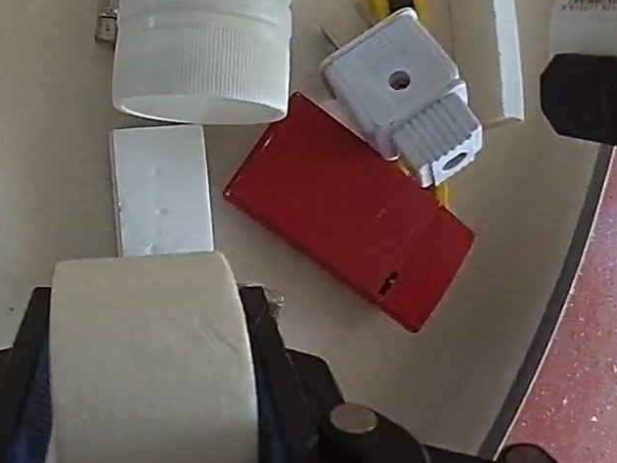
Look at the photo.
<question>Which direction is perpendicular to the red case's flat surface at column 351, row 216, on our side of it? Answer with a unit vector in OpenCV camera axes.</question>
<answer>x=0.25, y=0.06, z=-0.97</answer>
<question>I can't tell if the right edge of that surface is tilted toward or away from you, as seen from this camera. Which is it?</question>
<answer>away</answer>
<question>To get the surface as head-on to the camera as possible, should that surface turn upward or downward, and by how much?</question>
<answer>turn it up by 2°</answer>
